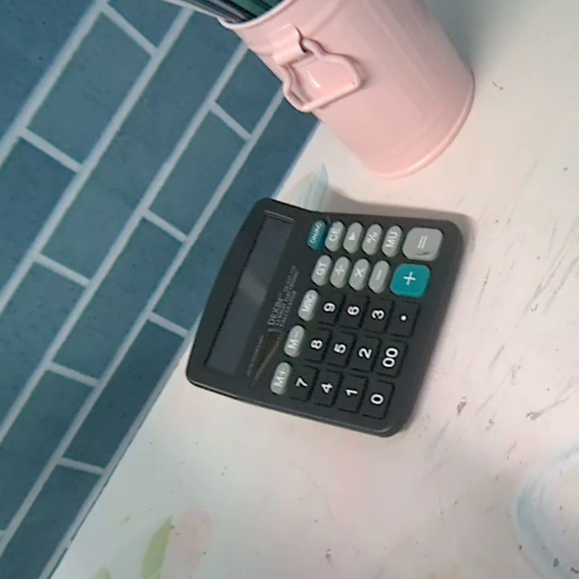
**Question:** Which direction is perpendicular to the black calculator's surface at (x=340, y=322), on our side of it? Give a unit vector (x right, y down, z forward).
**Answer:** [-0.59, -0.44, -0.68]

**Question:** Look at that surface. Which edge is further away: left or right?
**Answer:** Left

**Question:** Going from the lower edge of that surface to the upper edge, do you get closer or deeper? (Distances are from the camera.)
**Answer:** Deeper

